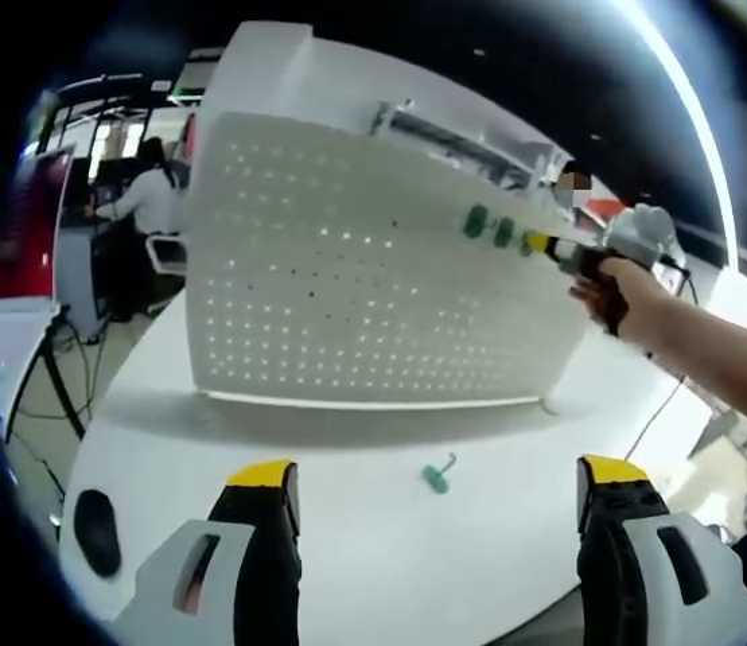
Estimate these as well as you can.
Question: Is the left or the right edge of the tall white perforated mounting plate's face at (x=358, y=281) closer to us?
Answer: Left

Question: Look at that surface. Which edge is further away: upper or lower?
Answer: Lower

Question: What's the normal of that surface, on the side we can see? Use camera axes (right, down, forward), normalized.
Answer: [0.21, 0.46, -0.86]

